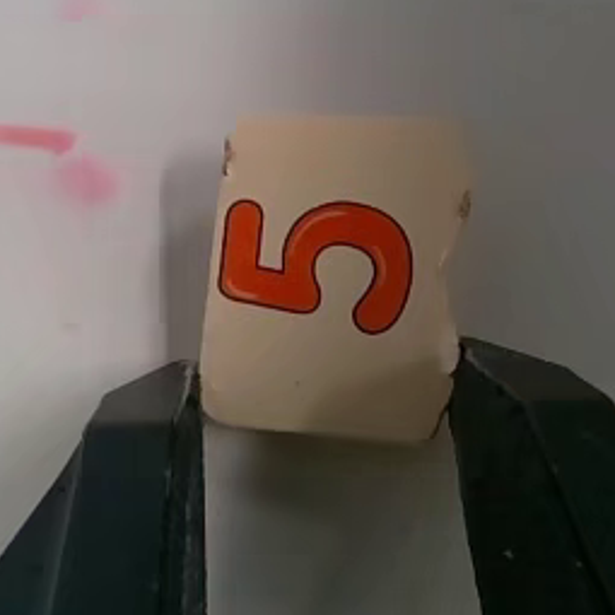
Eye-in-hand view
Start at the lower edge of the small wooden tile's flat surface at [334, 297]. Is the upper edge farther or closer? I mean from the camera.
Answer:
Farther.
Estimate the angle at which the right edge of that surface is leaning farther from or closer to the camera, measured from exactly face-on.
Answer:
Closer by 1°.
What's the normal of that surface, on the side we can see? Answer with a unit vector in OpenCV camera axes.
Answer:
(-0.05, -0.19, -0.98)
